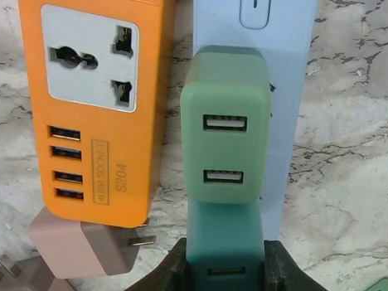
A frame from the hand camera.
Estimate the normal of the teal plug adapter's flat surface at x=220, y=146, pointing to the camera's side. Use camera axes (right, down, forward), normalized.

[-0.10, 0.44, -0.89]

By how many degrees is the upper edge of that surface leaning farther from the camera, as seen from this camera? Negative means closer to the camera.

-26

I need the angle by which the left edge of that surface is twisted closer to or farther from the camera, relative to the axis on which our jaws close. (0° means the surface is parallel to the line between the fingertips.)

closer by 1 degree

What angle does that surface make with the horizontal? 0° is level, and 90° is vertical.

0 degrees

